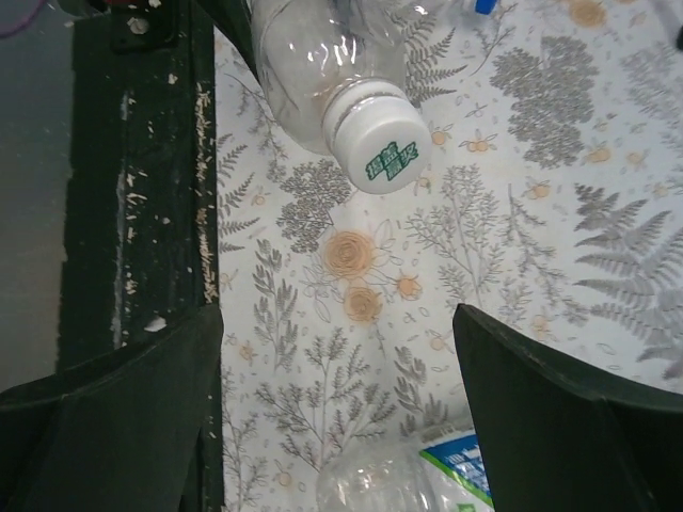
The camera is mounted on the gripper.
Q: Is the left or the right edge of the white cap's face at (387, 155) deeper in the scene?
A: Right.
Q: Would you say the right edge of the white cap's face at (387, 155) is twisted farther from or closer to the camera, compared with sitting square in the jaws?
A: Farther.
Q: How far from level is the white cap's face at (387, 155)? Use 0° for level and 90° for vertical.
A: 66 degrees.
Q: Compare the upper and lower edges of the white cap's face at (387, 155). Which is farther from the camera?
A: Lower.
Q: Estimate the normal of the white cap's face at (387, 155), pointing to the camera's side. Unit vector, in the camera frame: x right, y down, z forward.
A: (0.28, 0.70, -0.66)
